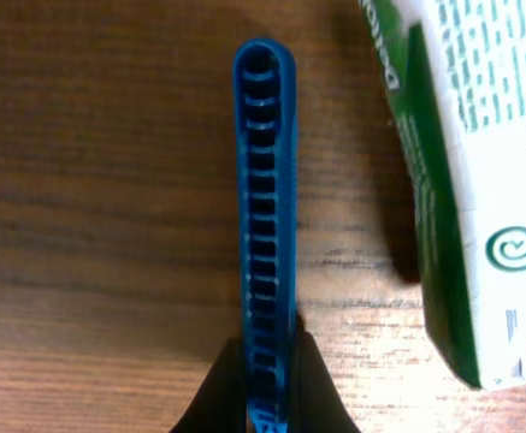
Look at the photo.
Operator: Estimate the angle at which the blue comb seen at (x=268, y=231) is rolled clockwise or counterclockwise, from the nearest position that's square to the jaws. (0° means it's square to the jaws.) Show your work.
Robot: Ends: upper (x=266, y=38); lower (x=269, y=432)
Axis, lower to upper (right, down, forward): [-0.01, -0.97, -0.26]
Fingers: [-0.02, -0.42, 0.91]
Result: CCW by 1°
